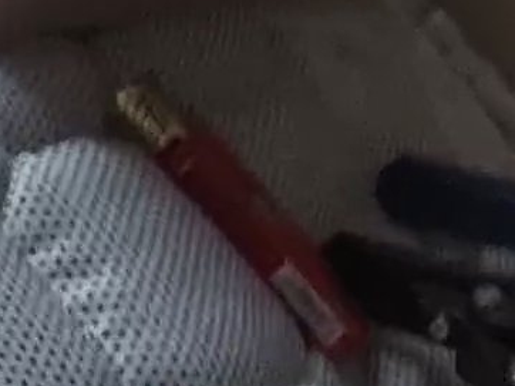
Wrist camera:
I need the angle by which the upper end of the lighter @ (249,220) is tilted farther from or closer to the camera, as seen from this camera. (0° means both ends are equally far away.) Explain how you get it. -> Ends: upper (124,84); lower (364,361)
Axis, lower to upper (right, down, forward): x=-0.70, y=-0.71, z=0.11
Result: 6° farther
